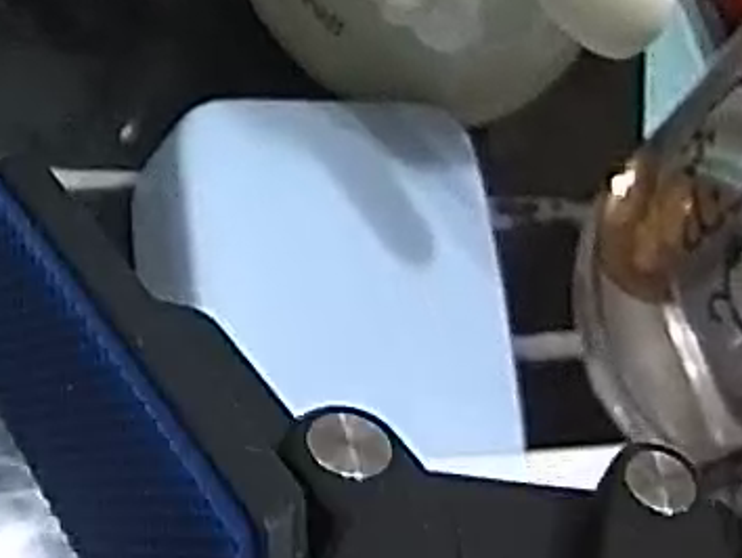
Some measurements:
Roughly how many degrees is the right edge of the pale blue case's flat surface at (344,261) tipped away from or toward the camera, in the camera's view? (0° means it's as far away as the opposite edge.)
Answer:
away by 31°
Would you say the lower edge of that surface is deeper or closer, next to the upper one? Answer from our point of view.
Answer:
closer
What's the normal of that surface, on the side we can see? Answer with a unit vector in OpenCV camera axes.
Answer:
(0.48, -0.40, -0.78)
